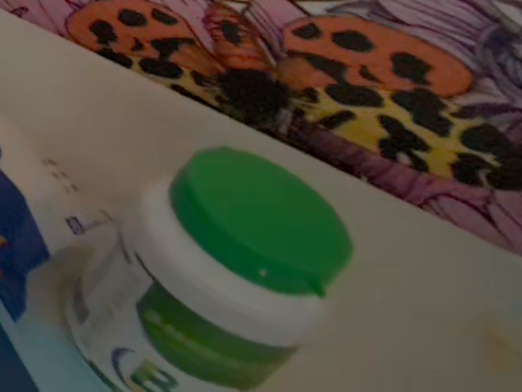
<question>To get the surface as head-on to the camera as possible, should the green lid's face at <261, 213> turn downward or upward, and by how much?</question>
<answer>Turn it 37° down</answer>
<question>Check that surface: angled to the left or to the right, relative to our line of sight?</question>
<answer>Right</answer>
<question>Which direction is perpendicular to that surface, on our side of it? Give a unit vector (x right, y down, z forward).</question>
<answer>x=0.42, y=-0.55, z=-0.72</answer>
